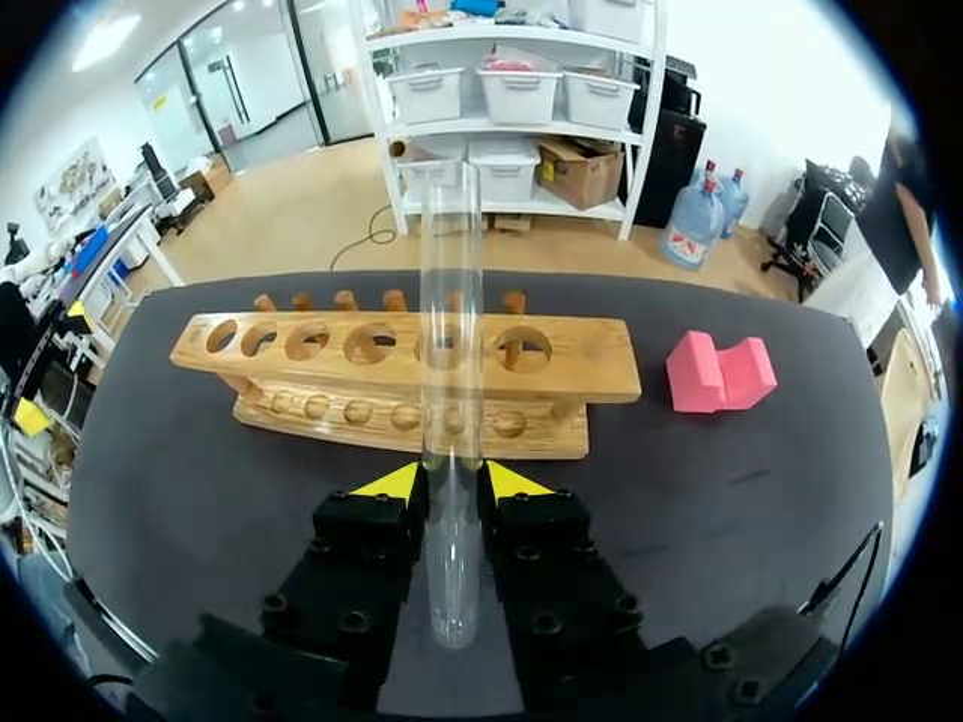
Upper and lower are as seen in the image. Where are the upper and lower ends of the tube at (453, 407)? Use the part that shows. (453, 161) and (456, 649)
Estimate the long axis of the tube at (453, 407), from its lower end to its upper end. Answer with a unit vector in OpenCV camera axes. (-0.01, -0.99, 0.11)
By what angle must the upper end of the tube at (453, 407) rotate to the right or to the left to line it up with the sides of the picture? 0°
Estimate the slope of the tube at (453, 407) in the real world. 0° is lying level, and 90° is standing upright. 25°
